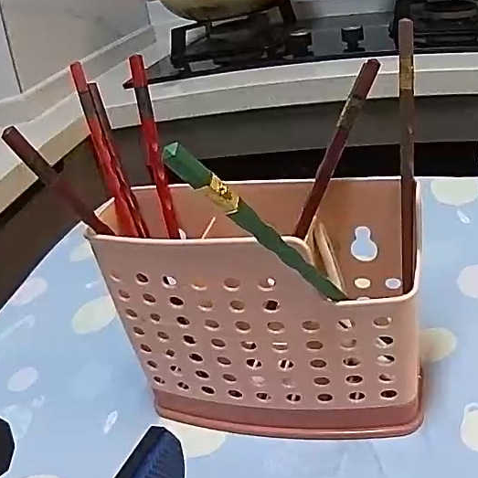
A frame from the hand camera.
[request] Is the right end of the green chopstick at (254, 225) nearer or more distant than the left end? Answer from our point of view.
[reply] more distant
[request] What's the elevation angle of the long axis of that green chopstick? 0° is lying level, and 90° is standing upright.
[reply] 57°
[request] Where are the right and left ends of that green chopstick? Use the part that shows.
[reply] (344, 303) and (165, 146)
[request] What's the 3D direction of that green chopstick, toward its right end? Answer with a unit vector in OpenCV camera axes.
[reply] x=0.57, y=0.46, z=0.69
